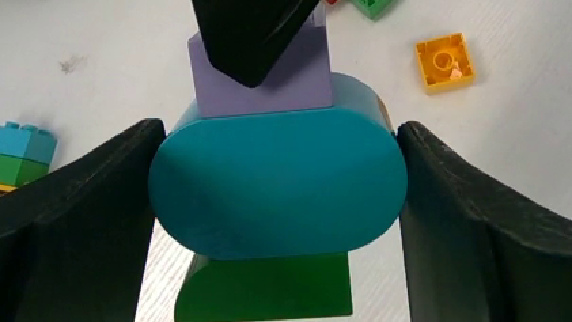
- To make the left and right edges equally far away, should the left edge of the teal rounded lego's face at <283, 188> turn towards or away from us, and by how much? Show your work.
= Normal (right, down, forward): (-0.05, 0.40, -0.92)
Result: turn it 3° towards us
